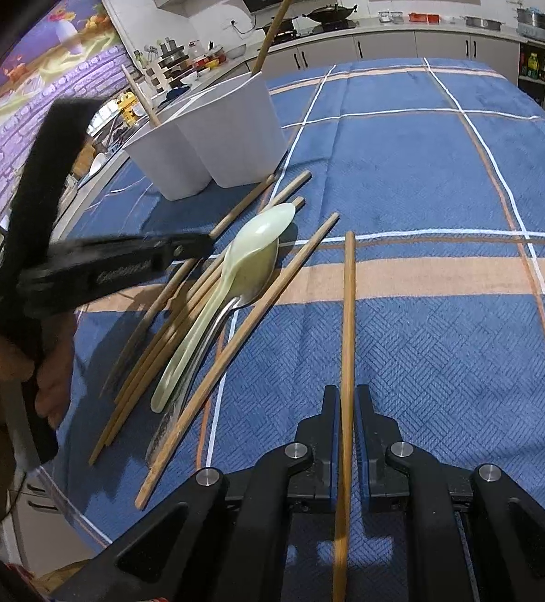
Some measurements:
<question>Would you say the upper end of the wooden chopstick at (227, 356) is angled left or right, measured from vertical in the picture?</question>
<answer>Right.</answer>
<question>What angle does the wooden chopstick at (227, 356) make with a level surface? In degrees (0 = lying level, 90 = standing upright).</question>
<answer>1 degree.</answer>
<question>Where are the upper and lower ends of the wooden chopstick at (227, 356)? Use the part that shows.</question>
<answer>(337, 213) and (137, 507)</answer>
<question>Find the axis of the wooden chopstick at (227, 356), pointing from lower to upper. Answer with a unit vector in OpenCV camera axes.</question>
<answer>[0.59, -0.78, 0.20]</answer>
